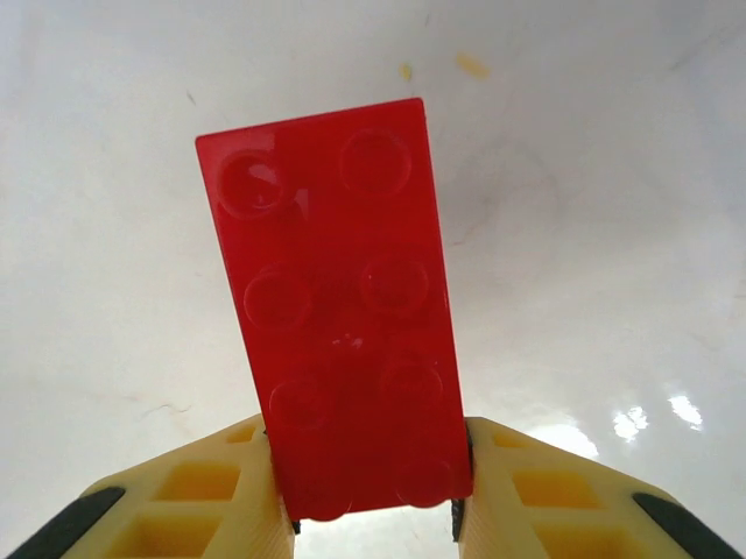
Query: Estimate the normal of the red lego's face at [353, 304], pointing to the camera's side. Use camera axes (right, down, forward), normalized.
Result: x=0.02, y=0.21, z=-0.98
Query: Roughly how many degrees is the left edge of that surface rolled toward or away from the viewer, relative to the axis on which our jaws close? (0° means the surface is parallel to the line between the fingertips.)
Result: toward the viewer by 1 deg
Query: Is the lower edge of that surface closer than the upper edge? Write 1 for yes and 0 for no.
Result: 0
